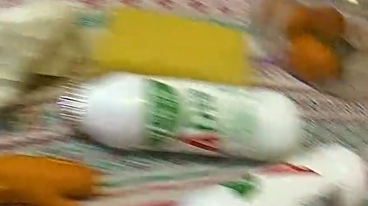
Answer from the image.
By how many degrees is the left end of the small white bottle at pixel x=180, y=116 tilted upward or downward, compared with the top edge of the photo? 7 degrees up
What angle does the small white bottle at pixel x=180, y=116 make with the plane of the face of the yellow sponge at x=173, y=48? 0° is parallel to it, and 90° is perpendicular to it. 3 degrees
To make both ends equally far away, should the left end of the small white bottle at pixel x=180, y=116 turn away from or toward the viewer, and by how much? turn it 7 degrees away from the viewer
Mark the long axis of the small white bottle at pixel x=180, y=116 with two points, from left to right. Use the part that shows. x=59, y=106 and x=300, y=134
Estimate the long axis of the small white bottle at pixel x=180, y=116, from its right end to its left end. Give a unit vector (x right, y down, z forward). x=-0.99, y=-0.12, z=-0.11
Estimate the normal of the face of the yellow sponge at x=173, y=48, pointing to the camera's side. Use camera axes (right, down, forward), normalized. x=0.22, y=-0.69, z=-0.69
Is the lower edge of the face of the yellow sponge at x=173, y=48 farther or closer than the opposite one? closer
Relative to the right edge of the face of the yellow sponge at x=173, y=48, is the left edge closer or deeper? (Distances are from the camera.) closer
